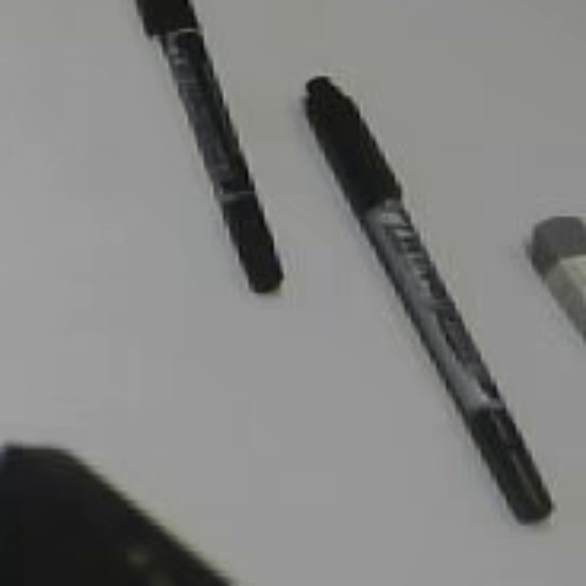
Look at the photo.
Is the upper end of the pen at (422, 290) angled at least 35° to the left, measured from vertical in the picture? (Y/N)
N
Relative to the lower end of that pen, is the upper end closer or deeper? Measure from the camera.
deeper
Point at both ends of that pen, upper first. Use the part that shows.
(316, 78) and (536, 520)
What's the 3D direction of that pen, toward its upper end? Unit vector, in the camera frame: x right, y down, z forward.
(-0.31, -0.82, 0.49)
